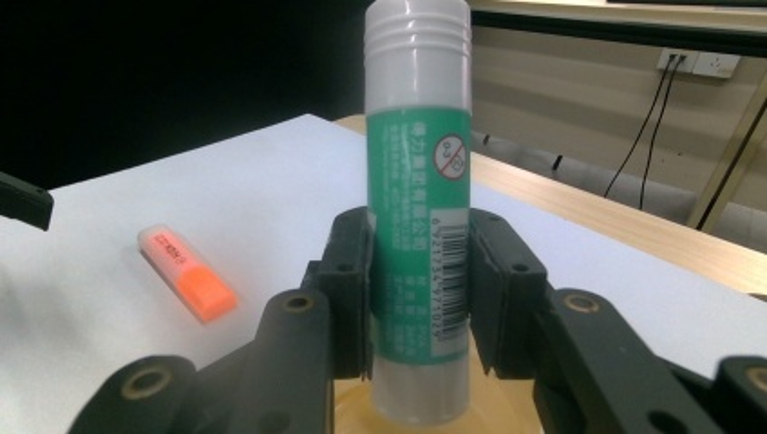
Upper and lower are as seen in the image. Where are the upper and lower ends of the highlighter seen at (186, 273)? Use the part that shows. (146, 227) and (223, 316)
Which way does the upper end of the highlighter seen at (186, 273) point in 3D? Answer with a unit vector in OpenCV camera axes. [-0.71, -0.41, 0.57]
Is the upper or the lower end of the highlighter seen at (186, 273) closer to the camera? lower
